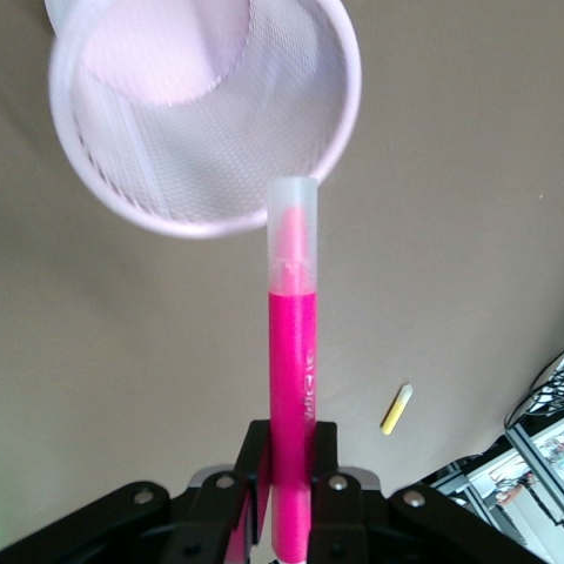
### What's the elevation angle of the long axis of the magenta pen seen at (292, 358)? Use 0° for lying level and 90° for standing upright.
39 degrees

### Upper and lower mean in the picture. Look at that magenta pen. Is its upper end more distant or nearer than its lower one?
nearer

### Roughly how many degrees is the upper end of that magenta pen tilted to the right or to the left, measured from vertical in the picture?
0 degrees

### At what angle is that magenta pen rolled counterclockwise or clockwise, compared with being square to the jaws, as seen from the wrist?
1 degree clockwise

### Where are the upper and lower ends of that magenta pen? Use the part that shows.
(293, 177) and (293, 563)

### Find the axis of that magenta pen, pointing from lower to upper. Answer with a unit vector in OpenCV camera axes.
x=0.00, y=-1.00, z=-0.08

